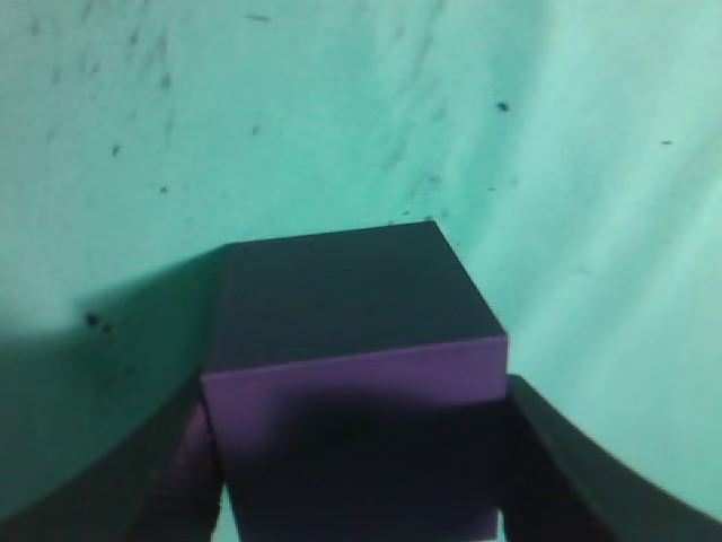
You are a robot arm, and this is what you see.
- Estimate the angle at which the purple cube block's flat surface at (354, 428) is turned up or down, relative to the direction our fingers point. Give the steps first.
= Normal (right, down, forward): (0.08, 0.42, -0.90)
Fingers: (-0.02, -0.45, 0.89)
Result: Up by 2°
